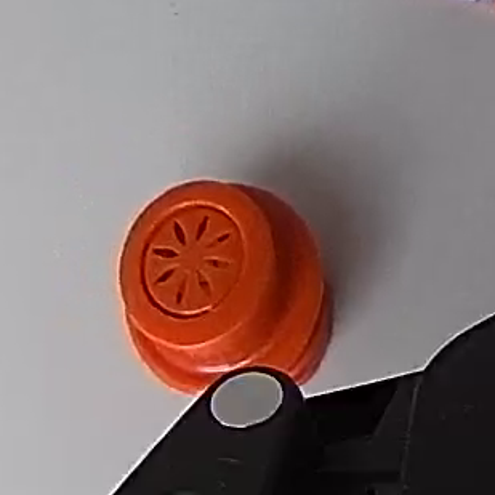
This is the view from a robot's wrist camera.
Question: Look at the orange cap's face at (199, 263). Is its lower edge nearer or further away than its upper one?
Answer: nearer

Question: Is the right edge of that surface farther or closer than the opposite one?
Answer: closer

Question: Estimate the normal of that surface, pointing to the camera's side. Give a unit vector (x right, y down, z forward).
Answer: (-0.40, -0.43, -0.81)

